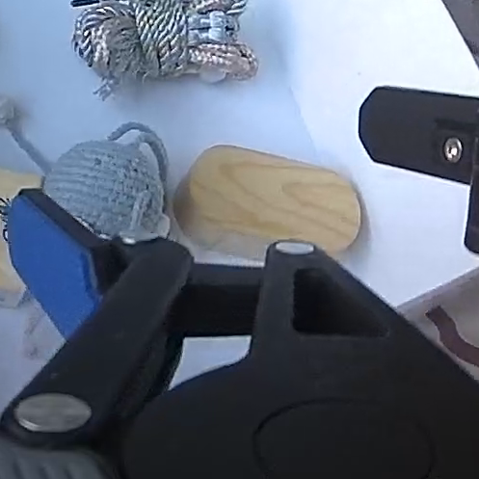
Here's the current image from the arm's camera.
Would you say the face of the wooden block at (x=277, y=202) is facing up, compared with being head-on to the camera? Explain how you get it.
Normal (right, down, forward): x=0.36, y=-0.34, z=-0.87
Result: Yes

